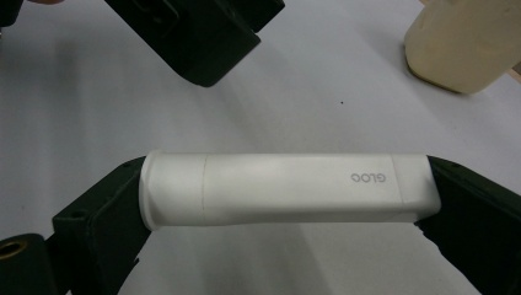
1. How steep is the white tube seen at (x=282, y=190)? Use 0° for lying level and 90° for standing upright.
14°.
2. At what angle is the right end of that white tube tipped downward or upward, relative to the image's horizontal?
Upward by 1°.
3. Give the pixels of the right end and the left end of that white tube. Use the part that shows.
(x=437, y=187) and (x=140, y=192)
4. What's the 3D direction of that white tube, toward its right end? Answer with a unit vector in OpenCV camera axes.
(1.00, -0.01, 0.01)
